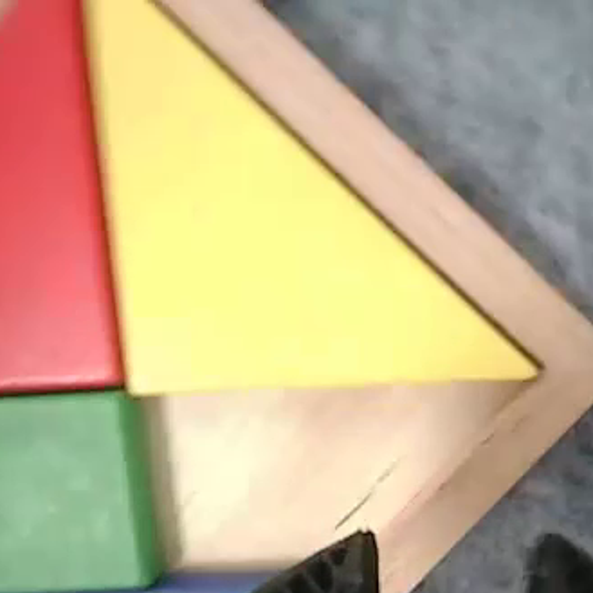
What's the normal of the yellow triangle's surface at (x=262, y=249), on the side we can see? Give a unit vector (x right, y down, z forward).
(-0.17, 0.06, -0.98)
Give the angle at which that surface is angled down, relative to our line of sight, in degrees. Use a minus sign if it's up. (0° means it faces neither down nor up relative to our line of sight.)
1
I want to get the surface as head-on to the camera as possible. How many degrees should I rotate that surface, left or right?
Turn it 12 deg right.
